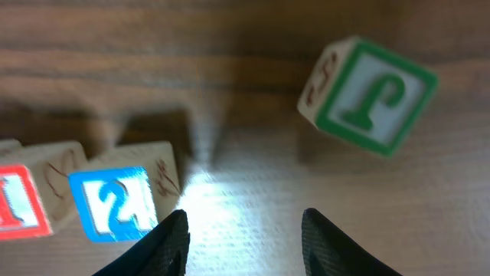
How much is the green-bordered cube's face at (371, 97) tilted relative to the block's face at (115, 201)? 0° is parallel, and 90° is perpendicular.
2 deg.
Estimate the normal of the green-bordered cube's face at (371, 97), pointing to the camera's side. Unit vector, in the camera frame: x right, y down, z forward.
x=-0.04, y=0.27, z=-0.96
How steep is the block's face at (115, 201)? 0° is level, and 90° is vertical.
1 deg.
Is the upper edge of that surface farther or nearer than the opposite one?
Nearer.
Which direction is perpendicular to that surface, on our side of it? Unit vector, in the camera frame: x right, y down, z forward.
x=-0.02, y=0.25, z=-0.97
